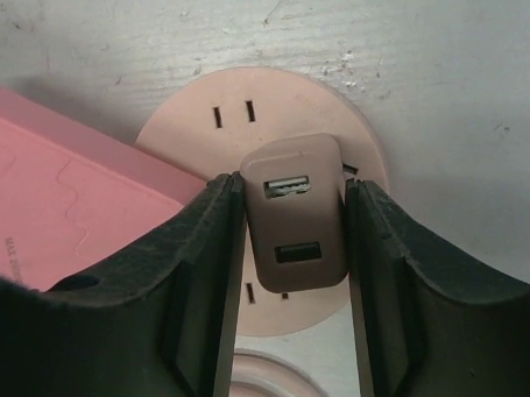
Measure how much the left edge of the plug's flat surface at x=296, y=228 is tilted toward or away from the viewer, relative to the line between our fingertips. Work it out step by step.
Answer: Normal (right, down, forward): (-0.14, 0.19, -0.97)
Line between the fingertips: (1.00, 0.01, -0.07)
Result: Away by 4°
